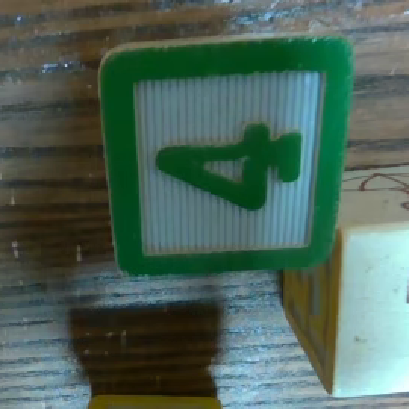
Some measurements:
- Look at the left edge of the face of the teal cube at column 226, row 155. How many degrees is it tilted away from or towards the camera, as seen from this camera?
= Towards by 8°.
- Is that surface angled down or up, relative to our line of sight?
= Down.
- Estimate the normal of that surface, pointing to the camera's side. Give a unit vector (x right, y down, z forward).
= x=0.10, y=0.29, z=-0.95
